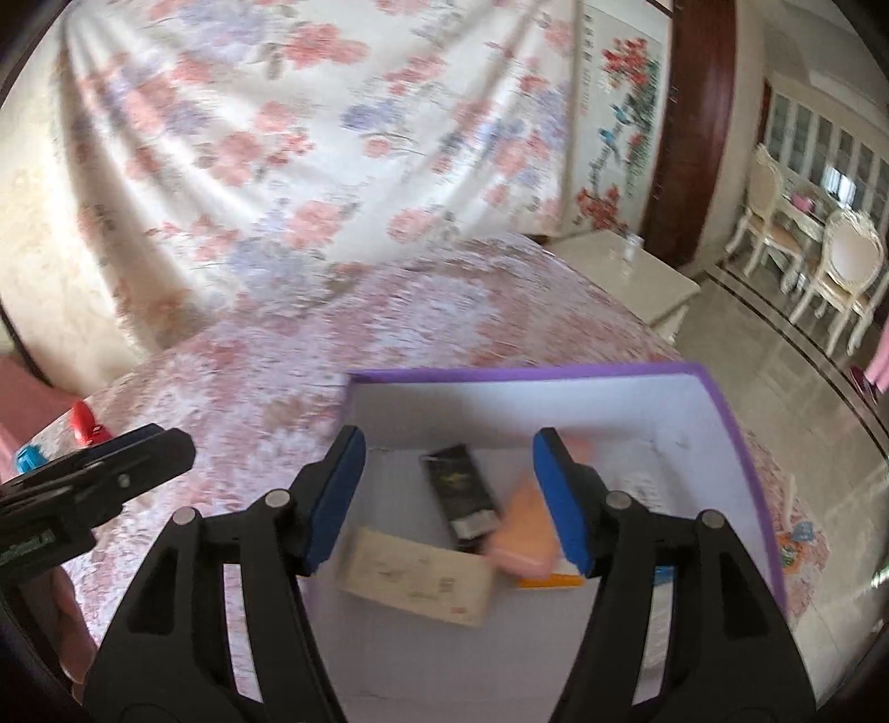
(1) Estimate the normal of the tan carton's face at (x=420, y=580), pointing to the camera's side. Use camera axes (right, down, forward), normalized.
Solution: (-0.05, -0.64, -0.76)
